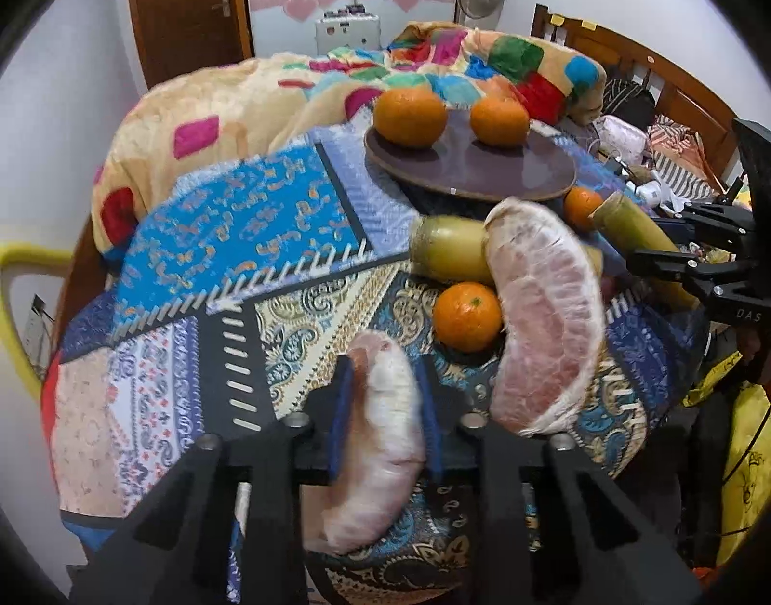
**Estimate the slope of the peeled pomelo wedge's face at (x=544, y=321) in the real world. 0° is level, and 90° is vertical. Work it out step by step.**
Normal (right, down, forward): [-0.47, -0.18, -0.87]
Up: [-0.02, -0.57, -0.82]
Result: 34°

